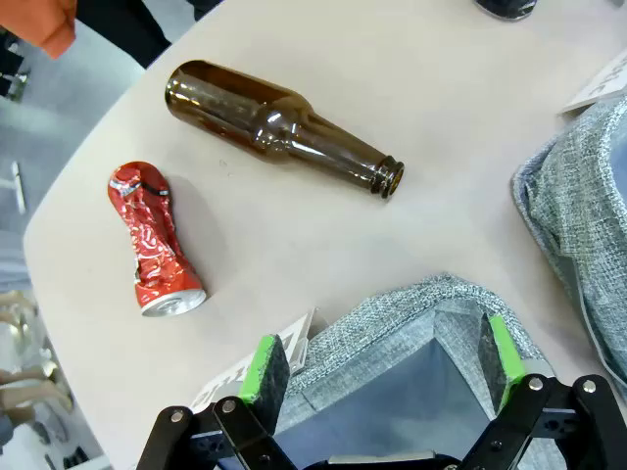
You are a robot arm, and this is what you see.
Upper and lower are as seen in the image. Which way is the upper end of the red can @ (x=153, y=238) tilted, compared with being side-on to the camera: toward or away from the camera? away from the camera
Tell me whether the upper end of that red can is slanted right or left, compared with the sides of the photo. left
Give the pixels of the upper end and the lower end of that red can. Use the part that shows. (x=135, y=161) and (x=177, y=315)
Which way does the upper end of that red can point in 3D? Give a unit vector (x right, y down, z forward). (-0.42, -0.85, 0.32)
